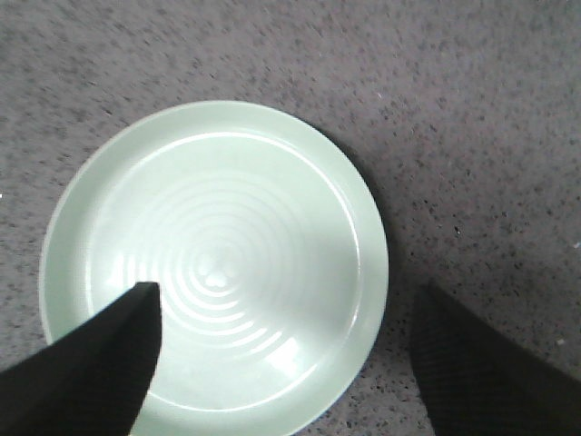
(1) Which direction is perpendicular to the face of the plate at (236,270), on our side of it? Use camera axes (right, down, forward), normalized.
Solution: [-0.06, -0.12, -0.99]
